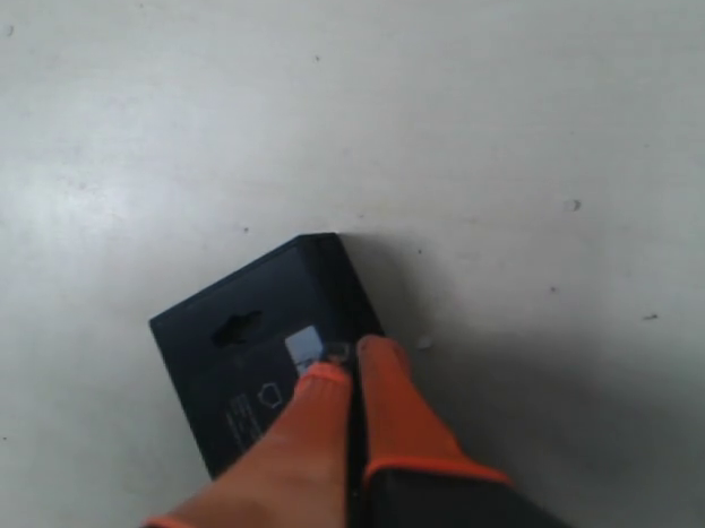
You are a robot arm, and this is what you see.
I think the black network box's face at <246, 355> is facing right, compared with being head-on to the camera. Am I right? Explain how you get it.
Normal (right, down, forward): [-0.37, 0.11, -0.92]
Result: No.
